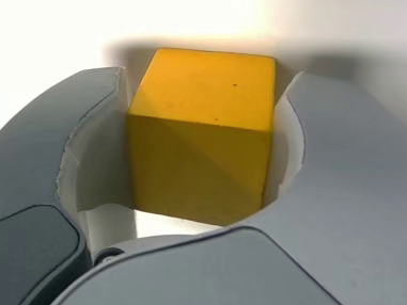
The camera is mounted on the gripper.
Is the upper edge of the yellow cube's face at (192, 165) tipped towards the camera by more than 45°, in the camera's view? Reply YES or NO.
NO
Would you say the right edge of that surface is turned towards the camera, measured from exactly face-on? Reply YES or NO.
YES
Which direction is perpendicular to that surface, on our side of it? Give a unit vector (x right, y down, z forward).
x=-0.14, y=0.54, z=-0.83
